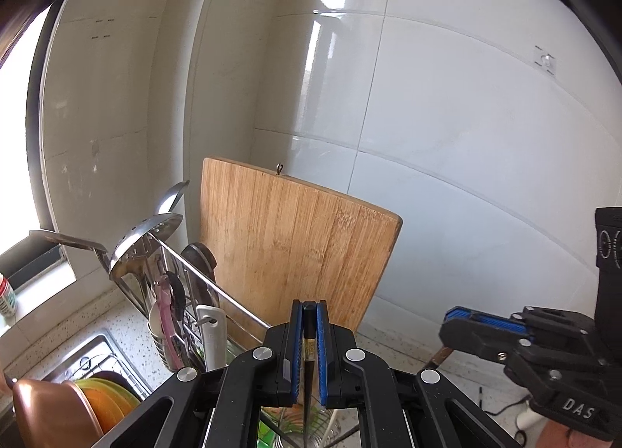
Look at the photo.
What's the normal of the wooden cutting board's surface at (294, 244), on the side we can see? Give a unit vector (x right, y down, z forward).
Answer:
(-0.50, 0.22, -0.84)
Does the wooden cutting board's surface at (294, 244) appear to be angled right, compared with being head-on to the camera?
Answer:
no
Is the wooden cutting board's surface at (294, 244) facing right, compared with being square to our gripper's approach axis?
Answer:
no
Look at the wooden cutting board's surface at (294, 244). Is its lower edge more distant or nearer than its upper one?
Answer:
more distant
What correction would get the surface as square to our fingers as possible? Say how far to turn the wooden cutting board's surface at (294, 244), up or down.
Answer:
turn it 7 degrees up
